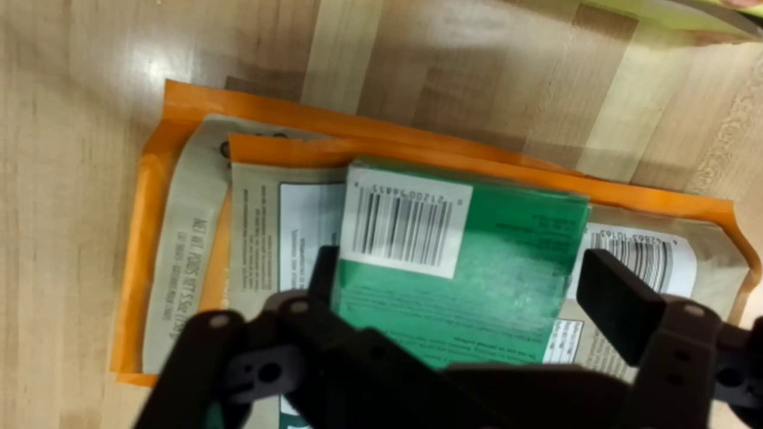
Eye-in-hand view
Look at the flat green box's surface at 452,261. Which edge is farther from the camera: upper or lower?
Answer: the lower edge
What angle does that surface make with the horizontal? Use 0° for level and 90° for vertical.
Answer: 4 degrees
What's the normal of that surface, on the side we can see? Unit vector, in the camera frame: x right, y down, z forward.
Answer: x=-0.09, y=0.27, z=-0.96
